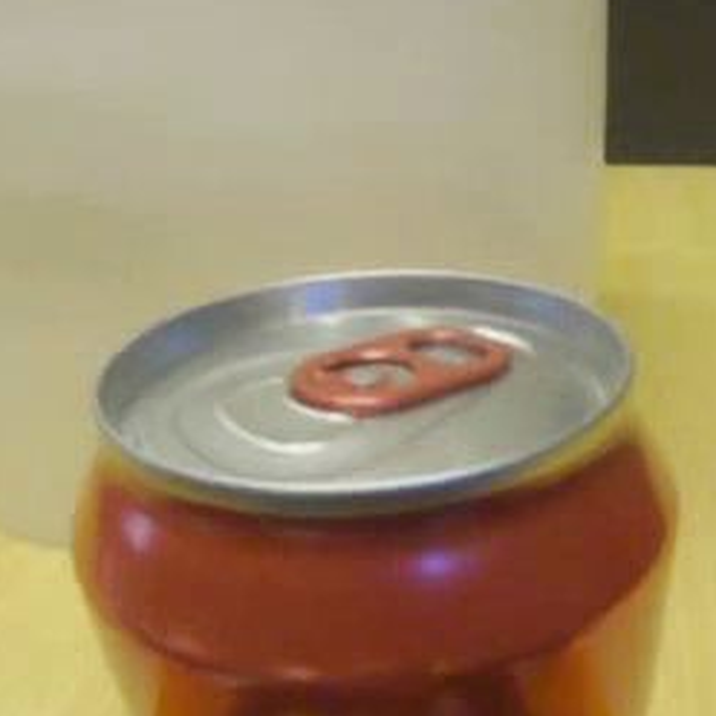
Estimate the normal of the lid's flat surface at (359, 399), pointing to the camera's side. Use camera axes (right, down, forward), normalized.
[-0.09, -0.89, -0.45]
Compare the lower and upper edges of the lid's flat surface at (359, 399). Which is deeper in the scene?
upper
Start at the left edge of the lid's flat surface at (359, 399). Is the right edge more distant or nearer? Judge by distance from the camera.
nearer
